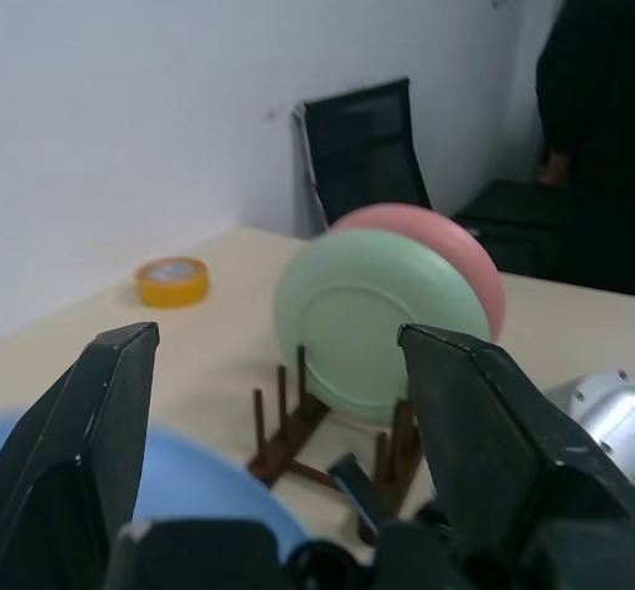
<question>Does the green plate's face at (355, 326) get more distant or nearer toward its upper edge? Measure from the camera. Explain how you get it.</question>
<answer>Normal (right, down, forward): x=-0.37, y=0.39, z=-0.84
Result: Nearer.</answer>
